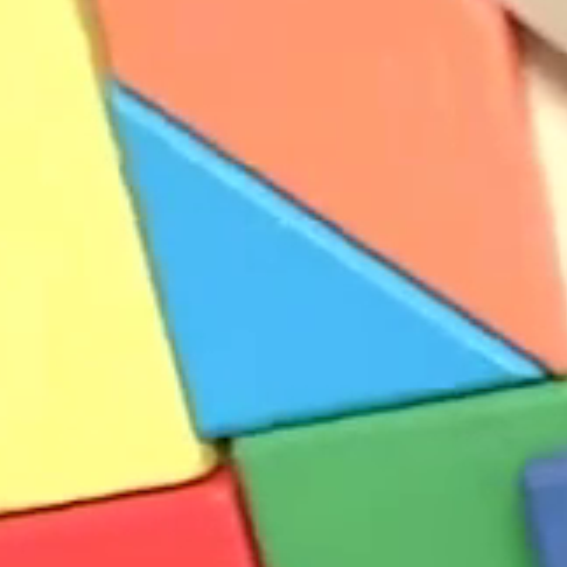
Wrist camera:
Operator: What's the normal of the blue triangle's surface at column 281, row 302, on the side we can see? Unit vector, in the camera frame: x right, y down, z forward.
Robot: (-0.29, 0.17, -0.94)
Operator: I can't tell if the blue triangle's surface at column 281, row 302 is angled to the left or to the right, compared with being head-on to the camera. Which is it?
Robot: left
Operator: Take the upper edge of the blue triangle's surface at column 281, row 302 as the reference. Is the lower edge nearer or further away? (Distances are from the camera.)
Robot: further away
